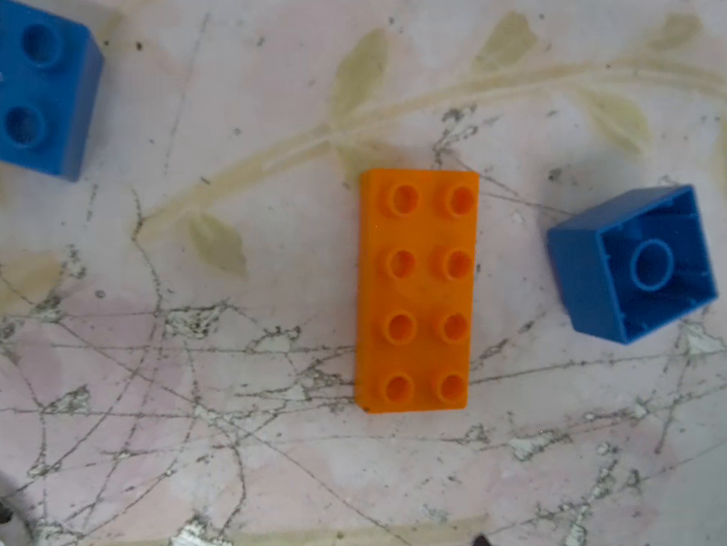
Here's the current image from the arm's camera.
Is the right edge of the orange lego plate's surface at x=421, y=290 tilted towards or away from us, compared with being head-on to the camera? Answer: Away.
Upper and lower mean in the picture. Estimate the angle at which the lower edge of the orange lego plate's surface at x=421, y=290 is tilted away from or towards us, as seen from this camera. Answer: Away by 5 degrees.
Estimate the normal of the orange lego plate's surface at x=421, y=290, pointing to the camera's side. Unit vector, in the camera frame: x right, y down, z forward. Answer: x=0.32, y=0.05, z=-0.95
